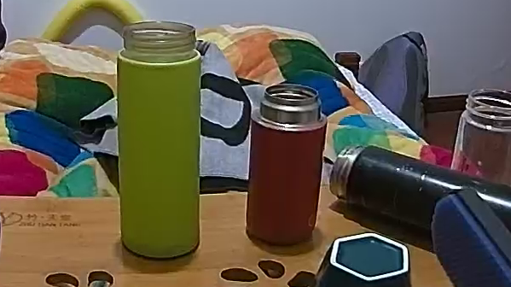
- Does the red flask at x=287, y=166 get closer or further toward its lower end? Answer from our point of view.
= Further.
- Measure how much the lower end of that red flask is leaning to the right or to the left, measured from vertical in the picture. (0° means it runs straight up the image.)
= Left by 6 deg.
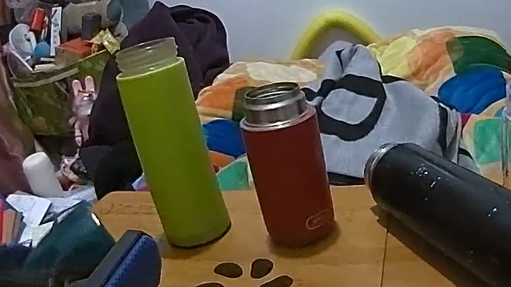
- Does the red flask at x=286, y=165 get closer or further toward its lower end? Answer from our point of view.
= Further.
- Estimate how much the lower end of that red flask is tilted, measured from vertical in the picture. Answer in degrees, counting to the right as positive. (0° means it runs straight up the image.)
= 13
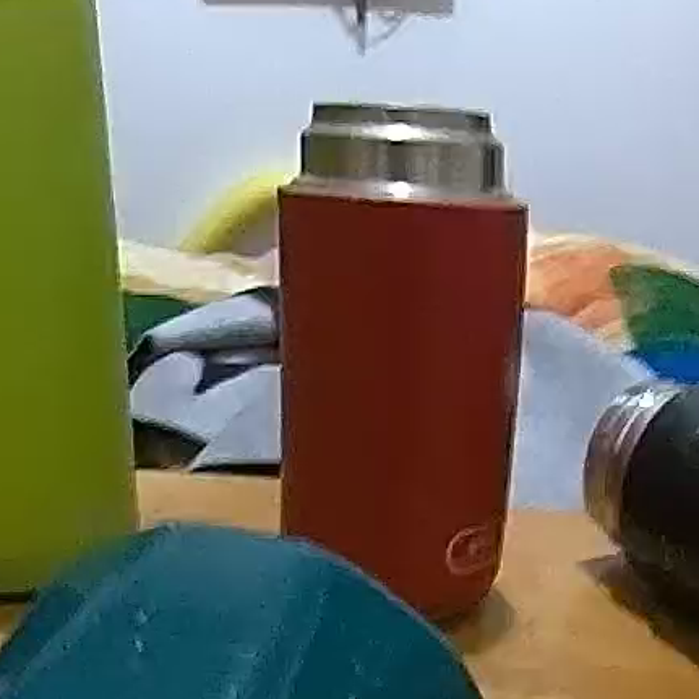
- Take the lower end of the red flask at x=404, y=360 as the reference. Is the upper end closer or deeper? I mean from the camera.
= Closer.
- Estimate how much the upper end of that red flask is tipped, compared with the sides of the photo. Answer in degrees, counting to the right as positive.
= -1
